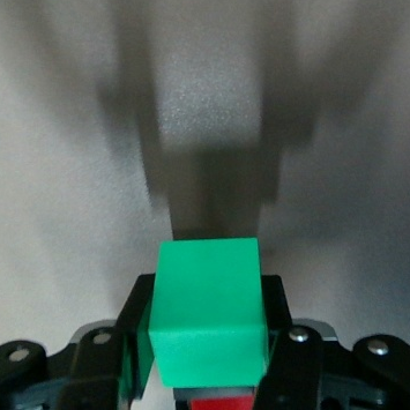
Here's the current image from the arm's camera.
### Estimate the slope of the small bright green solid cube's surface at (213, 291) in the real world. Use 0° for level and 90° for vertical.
89 deg

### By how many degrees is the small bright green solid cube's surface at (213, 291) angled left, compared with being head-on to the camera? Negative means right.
2

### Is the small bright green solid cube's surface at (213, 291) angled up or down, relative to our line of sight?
Up

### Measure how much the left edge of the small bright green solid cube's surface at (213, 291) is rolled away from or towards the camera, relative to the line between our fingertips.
1 deg towards

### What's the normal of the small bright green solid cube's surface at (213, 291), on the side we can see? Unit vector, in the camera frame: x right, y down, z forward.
x=-0.04, y=-0.76, z=-0.65

